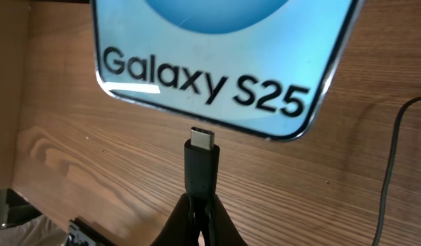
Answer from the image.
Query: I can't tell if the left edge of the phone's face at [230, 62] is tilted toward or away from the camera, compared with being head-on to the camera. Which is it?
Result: Away
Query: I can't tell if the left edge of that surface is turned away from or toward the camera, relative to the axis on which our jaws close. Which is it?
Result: Away
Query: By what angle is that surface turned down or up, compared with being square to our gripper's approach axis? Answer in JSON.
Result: {"direction": "up", "degrees": 5}
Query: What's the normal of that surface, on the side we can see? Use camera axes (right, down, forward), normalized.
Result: x=-0.27, y=0.31, z=-0.91
